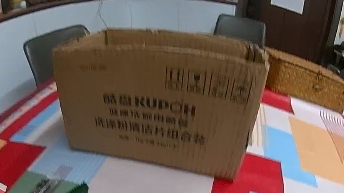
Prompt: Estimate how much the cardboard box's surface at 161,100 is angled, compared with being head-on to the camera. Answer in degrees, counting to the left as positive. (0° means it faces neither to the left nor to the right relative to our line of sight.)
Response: 17

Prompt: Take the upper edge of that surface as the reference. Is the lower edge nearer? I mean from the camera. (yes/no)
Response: no

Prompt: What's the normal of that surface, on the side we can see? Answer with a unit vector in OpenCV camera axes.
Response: (-0.24, 0.40, -0.89)

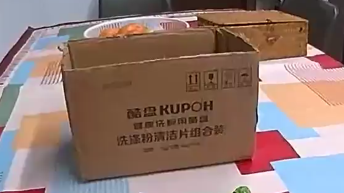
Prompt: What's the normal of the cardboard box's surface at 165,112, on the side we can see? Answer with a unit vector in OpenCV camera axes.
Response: (0.20, 0.39, -0.90)

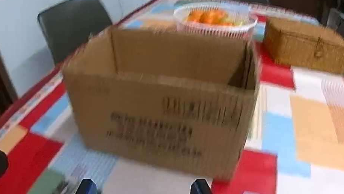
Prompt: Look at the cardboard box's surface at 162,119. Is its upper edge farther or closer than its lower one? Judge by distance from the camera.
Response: closer

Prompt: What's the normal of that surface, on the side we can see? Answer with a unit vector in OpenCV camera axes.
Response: (-0.27, 0.58, -0.76)

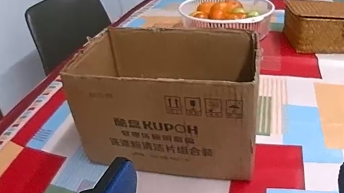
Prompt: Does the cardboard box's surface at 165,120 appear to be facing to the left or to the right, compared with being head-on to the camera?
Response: left

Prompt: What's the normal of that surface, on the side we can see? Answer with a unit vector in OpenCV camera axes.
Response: (-0.26, 0.57, -0.78)

